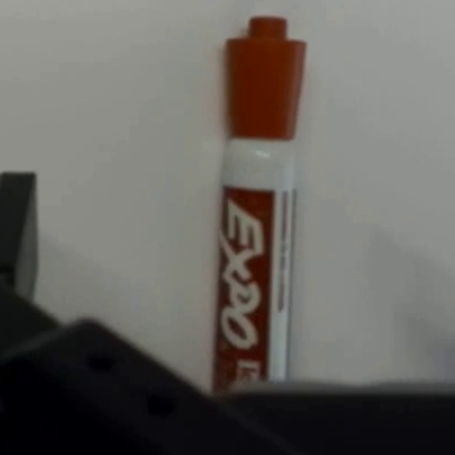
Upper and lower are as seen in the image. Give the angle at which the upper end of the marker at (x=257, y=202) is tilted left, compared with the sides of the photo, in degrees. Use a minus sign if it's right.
-3
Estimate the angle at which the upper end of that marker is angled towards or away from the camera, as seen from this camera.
5 deg towards.
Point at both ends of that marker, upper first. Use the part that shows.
(x=267, y=16) and (x=247, y=395)
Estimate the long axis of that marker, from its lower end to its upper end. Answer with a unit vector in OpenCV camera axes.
[0.06, -0.99, -0.12]
